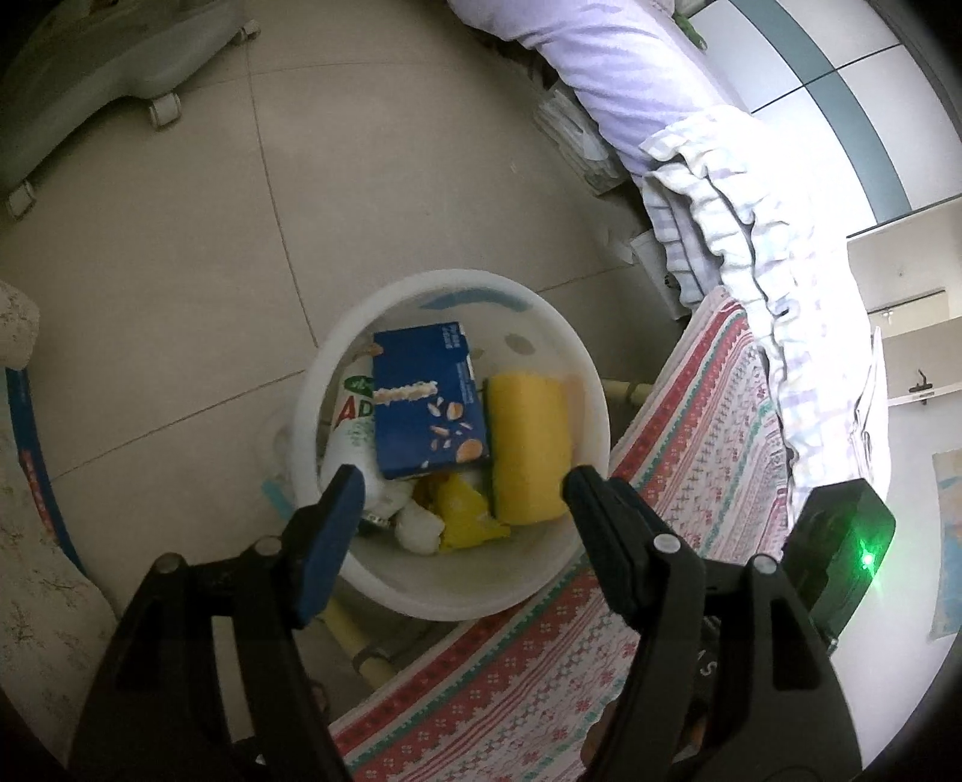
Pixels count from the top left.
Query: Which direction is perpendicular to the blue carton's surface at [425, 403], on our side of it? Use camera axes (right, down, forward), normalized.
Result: x=0.04, y=-0.44, z=-0.90
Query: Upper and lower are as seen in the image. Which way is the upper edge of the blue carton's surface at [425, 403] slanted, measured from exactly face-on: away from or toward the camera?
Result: Away from the camera
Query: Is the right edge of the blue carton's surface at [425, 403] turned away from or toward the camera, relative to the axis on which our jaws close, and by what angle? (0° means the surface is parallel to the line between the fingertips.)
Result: 0 degrees
